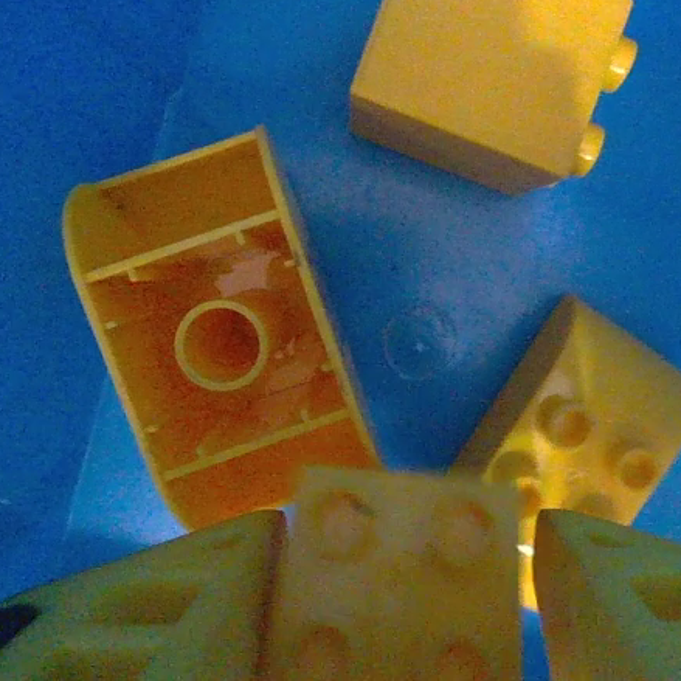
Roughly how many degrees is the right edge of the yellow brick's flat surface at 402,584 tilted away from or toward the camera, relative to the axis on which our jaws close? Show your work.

Normal (right, down, forward): (-0.05, -0.31, -0.95)
Line between the fingertips: (0.99, -0.01, -0.11)
Result: away by 4°

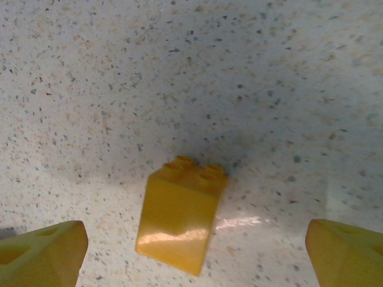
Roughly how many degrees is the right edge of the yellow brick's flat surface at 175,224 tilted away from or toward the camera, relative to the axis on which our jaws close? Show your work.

Normal (right, down, forward): (-0.28, 0.16, -0.95)
Line between the fingertips: (1.00, -0.01, -0.01)
Result: toward by 15°

